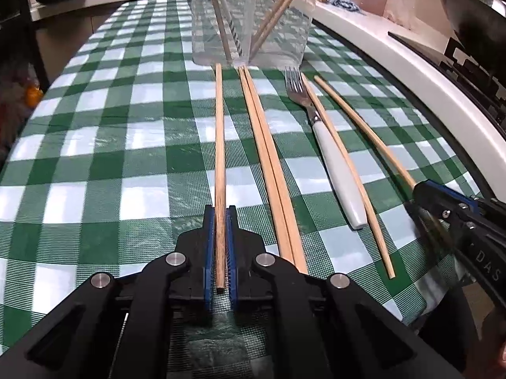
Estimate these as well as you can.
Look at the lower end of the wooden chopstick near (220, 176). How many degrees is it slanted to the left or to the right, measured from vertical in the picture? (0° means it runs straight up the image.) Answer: 1 deg to the right.
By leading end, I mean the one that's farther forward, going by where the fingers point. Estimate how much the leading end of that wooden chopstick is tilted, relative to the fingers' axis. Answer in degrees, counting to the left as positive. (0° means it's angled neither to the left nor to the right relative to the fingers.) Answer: 0
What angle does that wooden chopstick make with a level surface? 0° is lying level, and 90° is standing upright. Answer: 4 deg.
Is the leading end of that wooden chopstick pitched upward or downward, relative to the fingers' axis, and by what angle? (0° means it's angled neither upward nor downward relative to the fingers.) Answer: 27 deg upward.
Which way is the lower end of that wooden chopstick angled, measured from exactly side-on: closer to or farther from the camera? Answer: Closer to the camera.
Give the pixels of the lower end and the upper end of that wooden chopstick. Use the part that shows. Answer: (221, 289) and (219, 63)
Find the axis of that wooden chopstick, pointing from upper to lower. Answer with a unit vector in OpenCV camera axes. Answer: (0.10, 0.78, -0.62)
